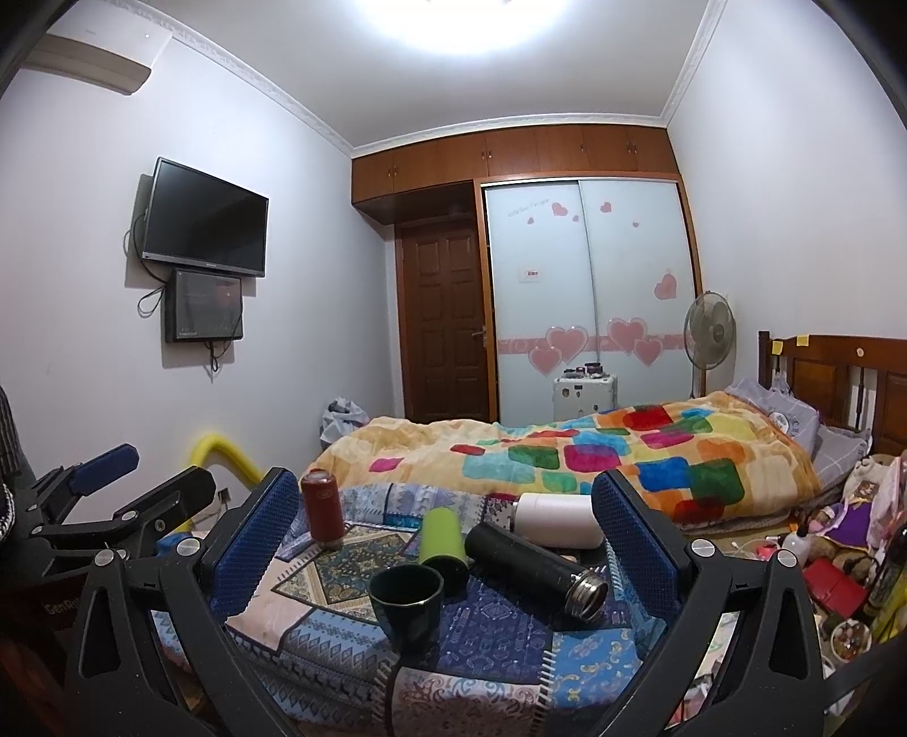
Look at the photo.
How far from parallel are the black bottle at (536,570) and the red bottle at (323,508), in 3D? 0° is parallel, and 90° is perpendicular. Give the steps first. Ends: right (604,604); left (469,531)
Axis, left to right (right, down, forward): (0.56, 0.01, -0.83)
Other ends: upper (315,468); lower (332,548)
Other axis, lower to upper: (-0.10, -0.99, -0.01)
Result: 87°
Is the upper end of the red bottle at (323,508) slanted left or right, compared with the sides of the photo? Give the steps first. Ends: upper (315,468); lower (332,548)
Result: left
